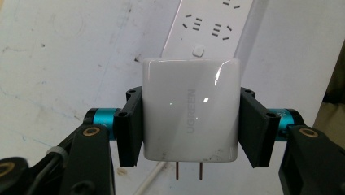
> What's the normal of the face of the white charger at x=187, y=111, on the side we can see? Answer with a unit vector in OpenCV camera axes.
[-0.07, 0.08, -0.99]
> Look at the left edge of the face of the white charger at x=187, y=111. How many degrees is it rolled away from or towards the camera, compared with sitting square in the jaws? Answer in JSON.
{"direction": "away", "degrees": 4}
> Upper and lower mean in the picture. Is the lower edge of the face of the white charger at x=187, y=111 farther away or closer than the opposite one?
Farther away.
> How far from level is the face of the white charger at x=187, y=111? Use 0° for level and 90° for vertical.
7 deg.
